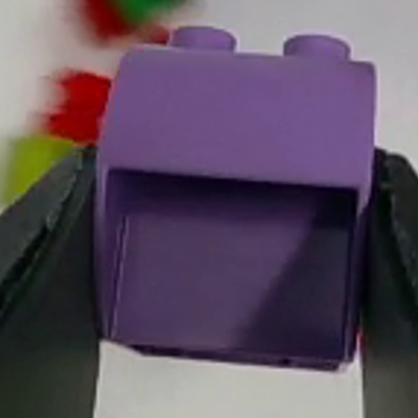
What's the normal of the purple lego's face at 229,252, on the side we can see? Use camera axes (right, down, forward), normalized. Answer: (-0.13, 0.02, -0.99)
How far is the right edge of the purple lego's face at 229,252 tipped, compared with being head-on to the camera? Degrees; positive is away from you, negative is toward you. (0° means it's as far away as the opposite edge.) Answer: -7
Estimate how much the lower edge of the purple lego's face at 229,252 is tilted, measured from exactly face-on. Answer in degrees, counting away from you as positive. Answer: 4
